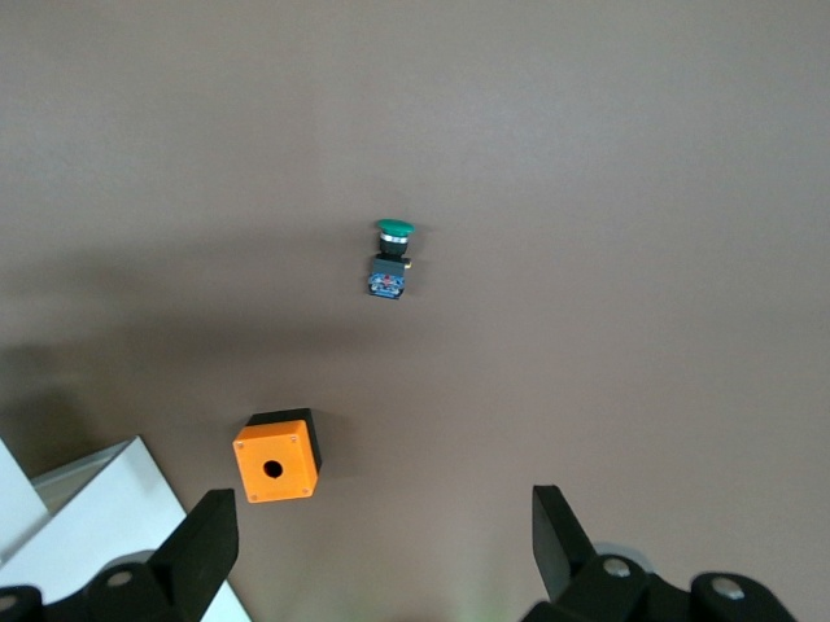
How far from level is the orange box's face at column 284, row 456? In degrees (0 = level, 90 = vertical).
0 deg
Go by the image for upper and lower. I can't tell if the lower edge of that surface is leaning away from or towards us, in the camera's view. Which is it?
Away
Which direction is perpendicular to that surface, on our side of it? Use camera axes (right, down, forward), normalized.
x=-0.01, y=0.25, z=-0.97
